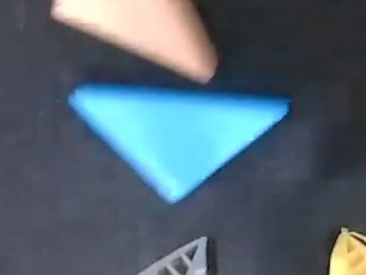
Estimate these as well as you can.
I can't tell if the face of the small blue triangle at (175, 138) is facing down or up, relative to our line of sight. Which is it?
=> Down.
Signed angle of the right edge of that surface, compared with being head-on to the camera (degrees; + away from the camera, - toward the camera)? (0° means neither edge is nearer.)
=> -5
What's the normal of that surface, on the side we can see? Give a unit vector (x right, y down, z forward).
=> x=-0.07, y=0.31, z=-0.95
